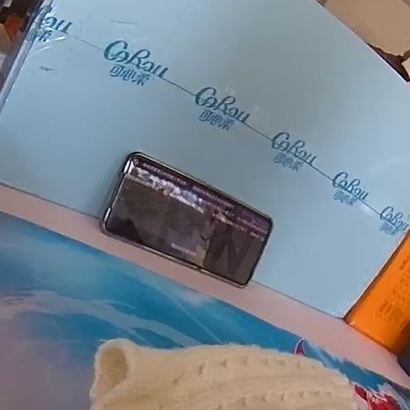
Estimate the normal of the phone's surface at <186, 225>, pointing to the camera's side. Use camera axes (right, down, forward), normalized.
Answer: (0.46, 0.12, -0.88)
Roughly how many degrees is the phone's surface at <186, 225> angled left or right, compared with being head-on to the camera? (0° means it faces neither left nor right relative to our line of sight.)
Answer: right by 26°
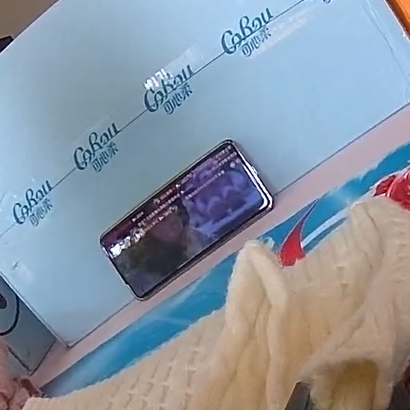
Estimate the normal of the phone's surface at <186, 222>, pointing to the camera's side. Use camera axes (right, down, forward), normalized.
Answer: (-0.25, 0.02, -0.97)
